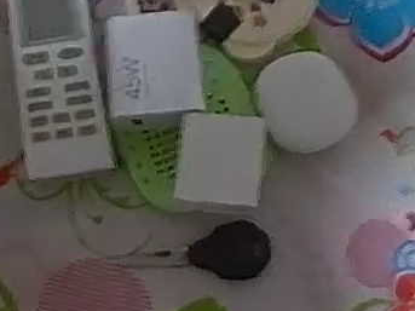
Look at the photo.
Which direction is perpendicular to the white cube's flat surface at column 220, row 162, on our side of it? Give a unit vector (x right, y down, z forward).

[-0.02, -0.26, -0.97]

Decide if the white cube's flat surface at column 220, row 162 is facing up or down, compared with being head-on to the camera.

Up

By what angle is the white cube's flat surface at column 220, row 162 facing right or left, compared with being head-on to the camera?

0 degrees

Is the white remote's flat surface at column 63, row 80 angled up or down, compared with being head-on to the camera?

Up

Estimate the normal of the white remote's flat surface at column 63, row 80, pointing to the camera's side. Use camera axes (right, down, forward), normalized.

[-0.03, -0.24, -0.97]

